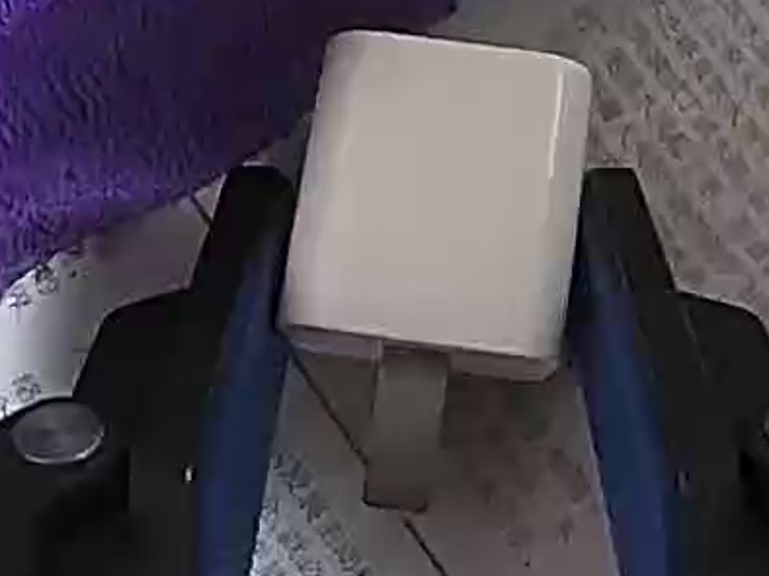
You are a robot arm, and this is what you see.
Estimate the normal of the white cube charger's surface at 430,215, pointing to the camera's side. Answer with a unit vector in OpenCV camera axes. (0.03, -0.12, -0.99)
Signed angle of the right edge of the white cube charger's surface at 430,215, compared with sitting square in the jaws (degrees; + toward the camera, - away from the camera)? -3
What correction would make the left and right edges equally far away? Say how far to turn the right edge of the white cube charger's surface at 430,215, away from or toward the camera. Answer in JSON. {"turn": "toward", "degrees": 4}
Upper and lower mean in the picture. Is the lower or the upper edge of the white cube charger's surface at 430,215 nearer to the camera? The lower edge
